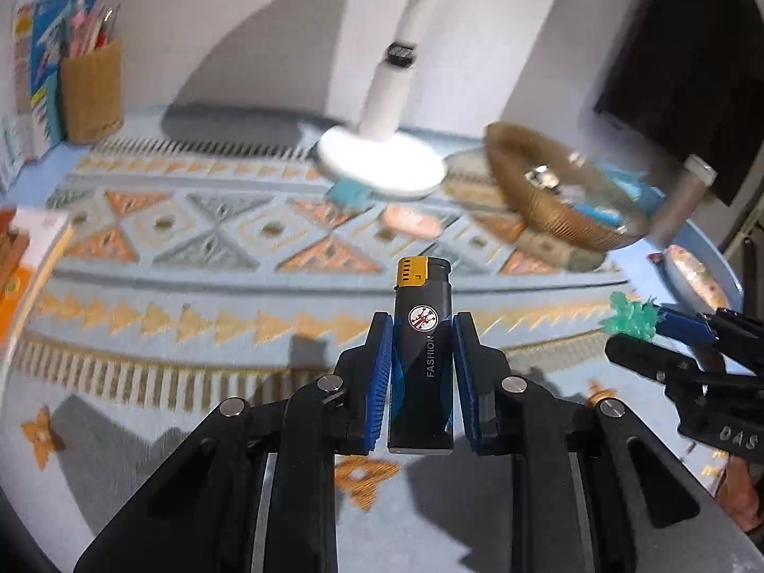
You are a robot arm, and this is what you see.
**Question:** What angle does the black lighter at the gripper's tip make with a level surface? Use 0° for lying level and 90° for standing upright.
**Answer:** 15 deg

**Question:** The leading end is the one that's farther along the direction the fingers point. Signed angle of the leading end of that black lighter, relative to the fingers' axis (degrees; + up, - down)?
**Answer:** 38

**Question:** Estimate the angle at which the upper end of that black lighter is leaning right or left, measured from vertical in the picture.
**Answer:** 3 deg right

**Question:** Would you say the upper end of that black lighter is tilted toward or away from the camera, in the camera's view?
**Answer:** away from the camera

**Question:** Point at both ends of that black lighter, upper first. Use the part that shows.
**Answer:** (426,256) and (416,453)

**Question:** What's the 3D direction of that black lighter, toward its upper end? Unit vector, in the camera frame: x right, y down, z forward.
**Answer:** [0.11, -0.88, 0.46]

